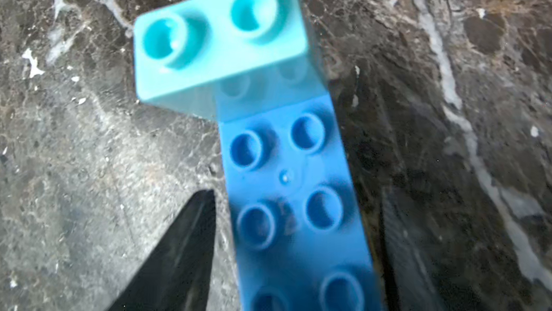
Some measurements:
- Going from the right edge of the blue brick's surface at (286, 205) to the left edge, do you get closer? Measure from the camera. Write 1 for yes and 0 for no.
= 0
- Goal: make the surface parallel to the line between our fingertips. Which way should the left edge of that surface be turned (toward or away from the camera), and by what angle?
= turn it 8° toward the camera
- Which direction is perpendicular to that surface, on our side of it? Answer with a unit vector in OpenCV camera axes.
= (-0.17, -0.04, -0.98)
